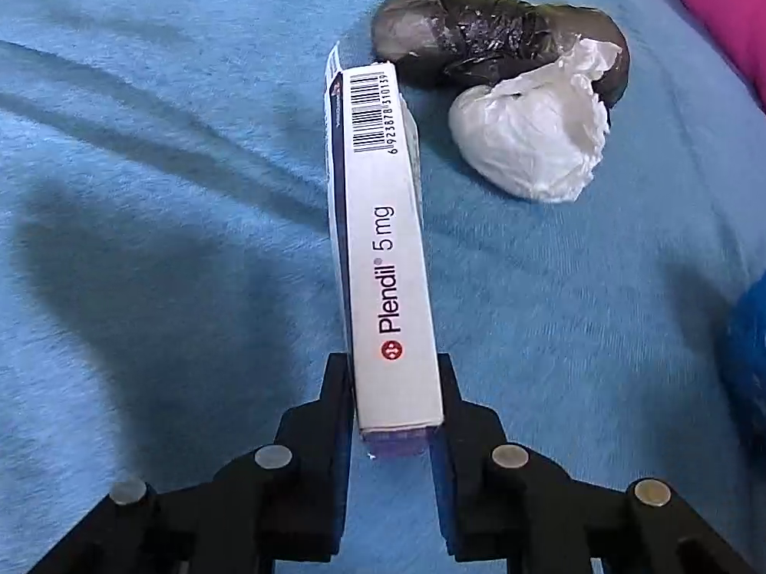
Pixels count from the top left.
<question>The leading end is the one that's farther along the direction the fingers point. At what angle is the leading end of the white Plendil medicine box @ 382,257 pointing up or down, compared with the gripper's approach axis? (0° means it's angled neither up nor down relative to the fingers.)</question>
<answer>up by 49 deg</answer>
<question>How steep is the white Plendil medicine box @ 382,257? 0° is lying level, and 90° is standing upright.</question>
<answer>2 deg</answer>
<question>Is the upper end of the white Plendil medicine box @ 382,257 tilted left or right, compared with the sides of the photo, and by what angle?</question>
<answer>left by 5 deg</answer>
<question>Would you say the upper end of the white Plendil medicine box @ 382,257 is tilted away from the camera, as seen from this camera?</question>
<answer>yes</answer>
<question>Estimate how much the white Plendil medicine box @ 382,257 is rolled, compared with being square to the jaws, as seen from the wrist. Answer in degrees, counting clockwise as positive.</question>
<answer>-6</answer>
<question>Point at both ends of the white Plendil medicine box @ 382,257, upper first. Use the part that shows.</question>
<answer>364,64 and 400,450</answer>
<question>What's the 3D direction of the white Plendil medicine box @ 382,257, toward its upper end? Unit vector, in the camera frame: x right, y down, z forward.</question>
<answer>(-0.08, -0.93, 0.36)</answer>
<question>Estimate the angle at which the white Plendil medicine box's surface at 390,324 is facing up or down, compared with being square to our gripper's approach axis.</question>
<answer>up by 38 deg</answer>
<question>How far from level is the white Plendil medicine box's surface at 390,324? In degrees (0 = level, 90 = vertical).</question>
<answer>15 deg</answer>
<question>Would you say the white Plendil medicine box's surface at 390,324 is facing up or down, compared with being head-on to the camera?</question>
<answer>up</answer>
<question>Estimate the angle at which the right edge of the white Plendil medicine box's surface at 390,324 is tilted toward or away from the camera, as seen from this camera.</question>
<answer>away from the camera by 1 deg</answer>
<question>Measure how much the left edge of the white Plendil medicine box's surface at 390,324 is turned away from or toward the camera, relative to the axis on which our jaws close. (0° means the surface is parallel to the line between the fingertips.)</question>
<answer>away from the camera by 1 deg</answer>
